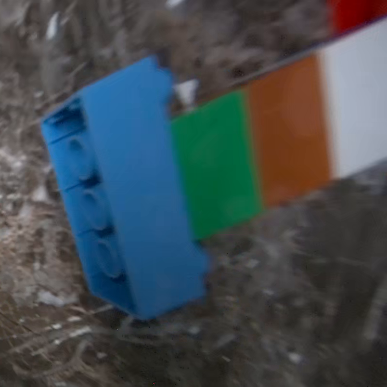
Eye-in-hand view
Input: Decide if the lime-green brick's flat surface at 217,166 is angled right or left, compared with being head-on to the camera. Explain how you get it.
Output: Normal (right, down, forward): (0.63, 0.03, -0.78)
Result: right
